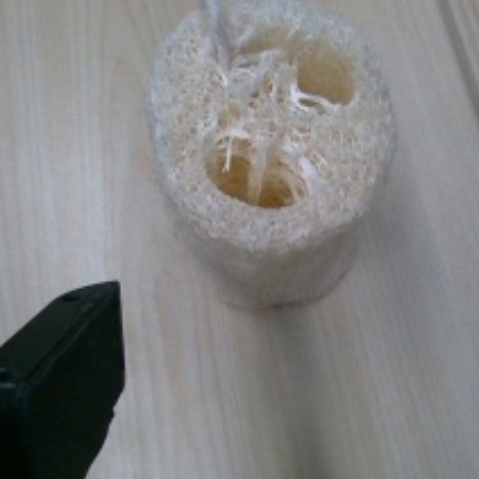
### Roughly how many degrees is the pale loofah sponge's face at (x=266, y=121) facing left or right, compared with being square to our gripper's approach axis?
right by 8 degrees

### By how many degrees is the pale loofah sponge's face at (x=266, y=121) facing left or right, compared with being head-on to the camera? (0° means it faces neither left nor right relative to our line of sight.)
right by 9 degrees

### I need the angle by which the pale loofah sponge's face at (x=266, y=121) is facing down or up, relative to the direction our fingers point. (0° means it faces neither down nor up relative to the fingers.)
up by 24 degrees

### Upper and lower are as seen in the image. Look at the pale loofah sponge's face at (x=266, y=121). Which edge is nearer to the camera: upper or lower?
the lower edge

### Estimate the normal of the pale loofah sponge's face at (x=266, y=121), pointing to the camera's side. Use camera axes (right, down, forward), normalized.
x=0.10, y=-0.17, z=-0.98

